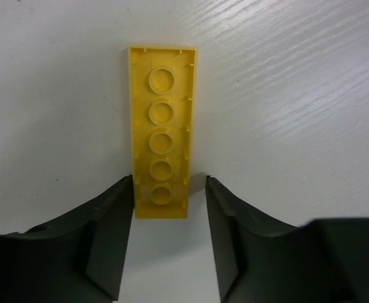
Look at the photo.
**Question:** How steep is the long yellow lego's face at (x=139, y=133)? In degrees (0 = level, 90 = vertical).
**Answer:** 4 degrees.

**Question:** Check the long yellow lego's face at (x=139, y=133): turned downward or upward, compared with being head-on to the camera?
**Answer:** Downward.

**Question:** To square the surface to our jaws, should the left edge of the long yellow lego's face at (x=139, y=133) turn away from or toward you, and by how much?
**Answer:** Turn it 4 degrees away from me.

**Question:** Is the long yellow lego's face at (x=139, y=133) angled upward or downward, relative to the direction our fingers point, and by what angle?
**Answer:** 30 degrees upward.

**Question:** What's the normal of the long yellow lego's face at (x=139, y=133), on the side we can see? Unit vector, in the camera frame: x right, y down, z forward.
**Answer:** x=0.10, y=0.33, z=-0.94

